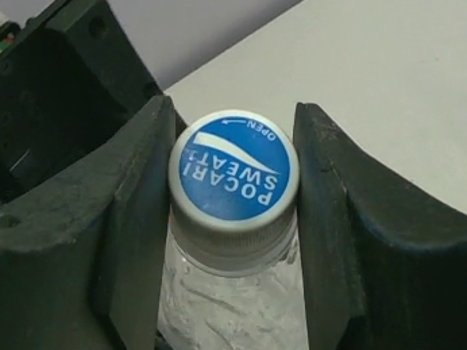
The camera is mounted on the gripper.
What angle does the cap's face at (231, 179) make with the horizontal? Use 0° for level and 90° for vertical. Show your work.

Normal (right, down, forward): x=-0.03, y=-0.29, z=-0.96
Up: x=-0.28, y=-0.45, z=-0.85
Result: 18 deg

